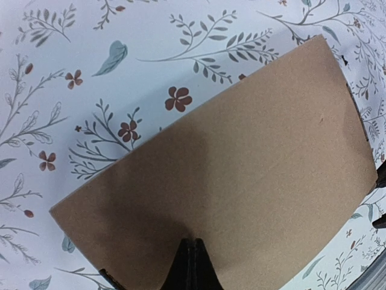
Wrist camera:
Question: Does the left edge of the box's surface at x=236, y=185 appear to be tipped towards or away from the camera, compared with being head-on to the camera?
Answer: towards

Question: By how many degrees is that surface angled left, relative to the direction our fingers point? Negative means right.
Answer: -10

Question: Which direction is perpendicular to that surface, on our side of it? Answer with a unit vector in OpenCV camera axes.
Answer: (0.16, -0.02, -0.99)

